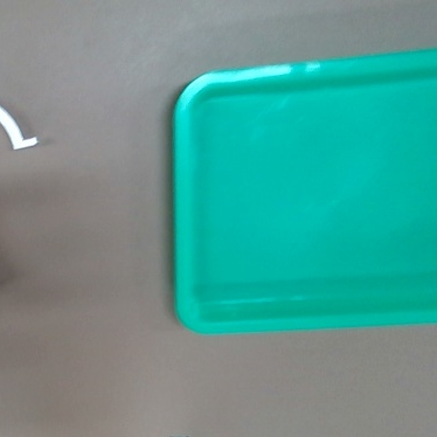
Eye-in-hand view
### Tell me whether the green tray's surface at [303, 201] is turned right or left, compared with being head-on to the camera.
right

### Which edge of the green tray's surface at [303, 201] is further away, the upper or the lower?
lower

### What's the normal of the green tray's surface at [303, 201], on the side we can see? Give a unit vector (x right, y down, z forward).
[0.24, 0.23, -0.94]

